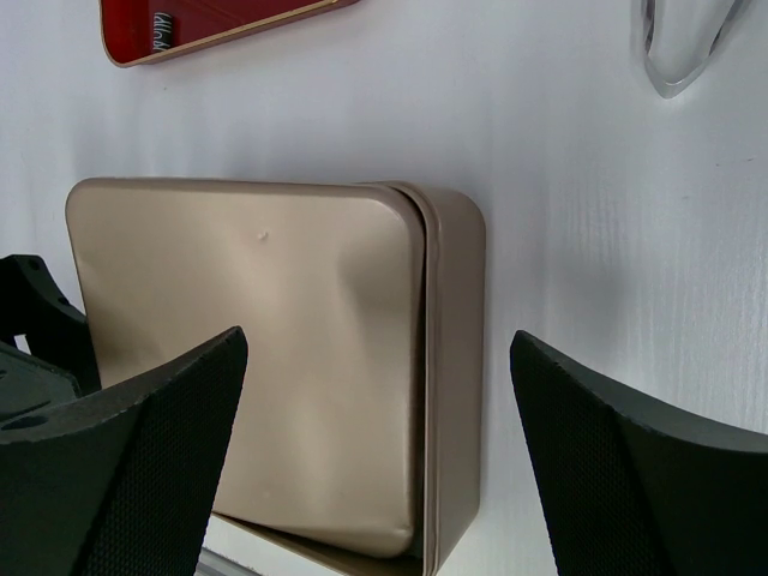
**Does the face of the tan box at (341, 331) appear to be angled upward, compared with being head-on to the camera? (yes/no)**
No

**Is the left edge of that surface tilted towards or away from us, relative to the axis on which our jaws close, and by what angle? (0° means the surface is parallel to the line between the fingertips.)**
21 degrees away from us

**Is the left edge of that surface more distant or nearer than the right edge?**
More distant

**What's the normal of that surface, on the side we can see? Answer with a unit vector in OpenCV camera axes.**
[-0.36, 0.20, -0.91]

